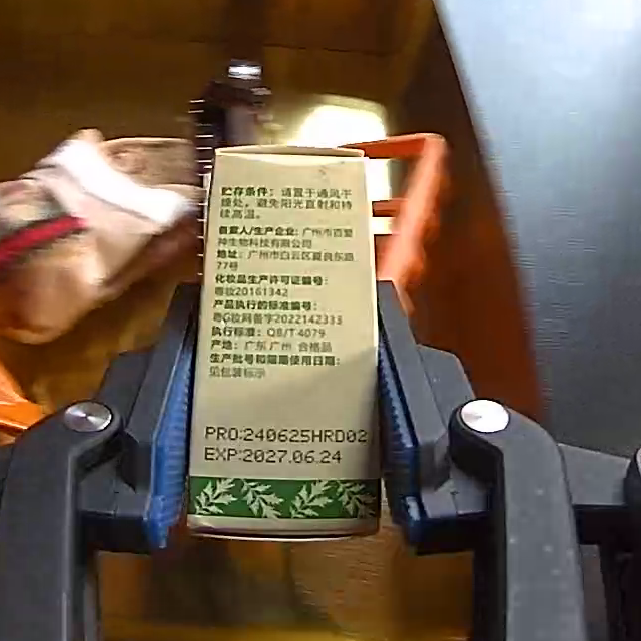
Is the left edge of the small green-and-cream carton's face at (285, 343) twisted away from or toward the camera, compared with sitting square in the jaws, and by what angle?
1° toward.
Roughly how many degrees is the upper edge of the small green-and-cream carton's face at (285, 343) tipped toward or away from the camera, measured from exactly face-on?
14° away.
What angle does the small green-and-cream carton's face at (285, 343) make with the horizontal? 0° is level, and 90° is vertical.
10°.
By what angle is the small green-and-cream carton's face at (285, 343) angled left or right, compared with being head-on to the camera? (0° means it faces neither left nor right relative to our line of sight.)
2° right.
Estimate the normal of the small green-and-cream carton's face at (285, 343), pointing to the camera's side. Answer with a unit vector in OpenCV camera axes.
x=0.09, y=-0.29, z=-0.95
